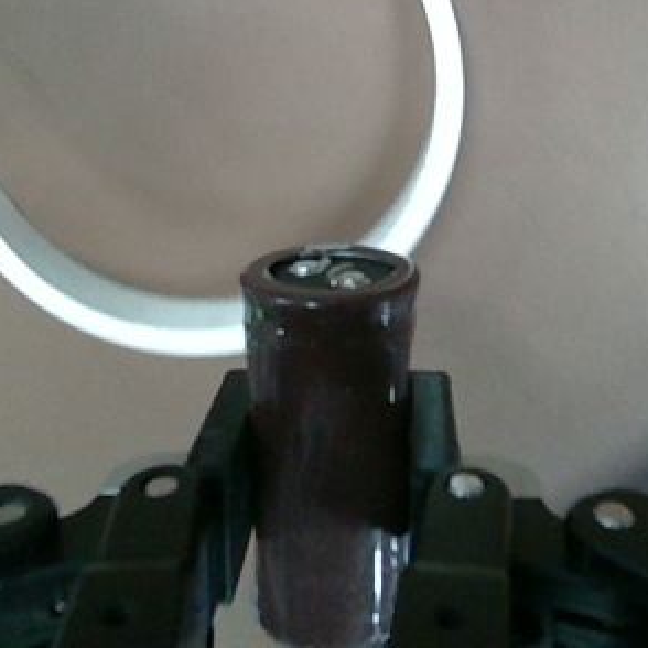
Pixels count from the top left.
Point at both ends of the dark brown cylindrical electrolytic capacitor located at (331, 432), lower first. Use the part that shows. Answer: (328, 647) and (333, 245)
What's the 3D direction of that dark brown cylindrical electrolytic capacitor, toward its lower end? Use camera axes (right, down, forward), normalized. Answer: [0.00, 0.93, 0.37]
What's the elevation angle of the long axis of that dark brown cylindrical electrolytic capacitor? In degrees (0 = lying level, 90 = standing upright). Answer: 2°.
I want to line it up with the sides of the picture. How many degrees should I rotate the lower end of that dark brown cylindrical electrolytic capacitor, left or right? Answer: Turn it right by 1°.
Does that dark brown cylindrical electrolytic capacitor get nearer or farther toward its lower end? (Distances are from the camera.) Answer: Farther.
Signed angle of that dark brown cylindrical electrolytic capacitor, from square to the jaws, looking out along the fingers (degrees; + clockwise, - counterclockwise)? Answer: 2
